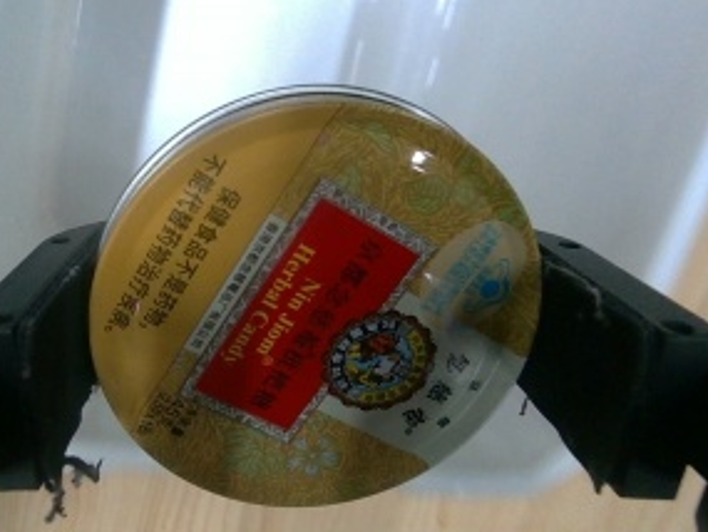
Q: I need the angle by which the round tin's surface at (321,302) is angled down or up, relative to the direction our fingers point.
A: 0 degrees
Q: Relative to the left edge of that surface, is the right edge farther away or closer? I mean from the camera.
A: farther away
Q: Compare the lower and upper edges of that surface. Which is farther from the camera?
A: lower
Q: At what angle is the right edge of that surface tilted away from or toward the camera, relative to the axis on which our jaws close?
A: away by 2 degrees
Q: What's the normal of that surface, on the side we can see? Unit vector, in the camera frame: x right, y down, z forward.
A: x=0.21, y=0.36, z=-0.91
